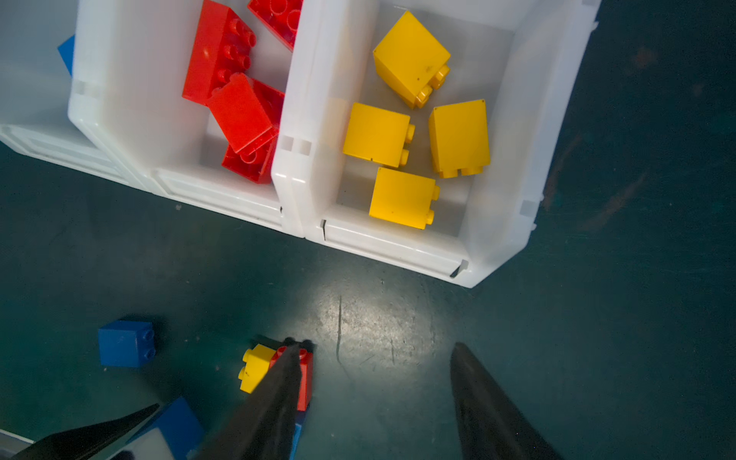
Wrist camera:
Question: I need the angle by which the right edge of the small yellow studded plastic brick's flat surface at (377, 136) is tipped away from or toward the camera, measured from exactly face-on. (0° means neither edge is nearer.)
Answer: 4° toward the camera

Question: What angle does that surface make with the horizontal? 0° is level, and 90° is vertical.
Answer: 1°

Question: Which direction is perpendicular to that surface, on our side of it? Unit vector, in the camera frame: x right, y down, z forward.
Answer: [-0.10, 0.16, -0.98]

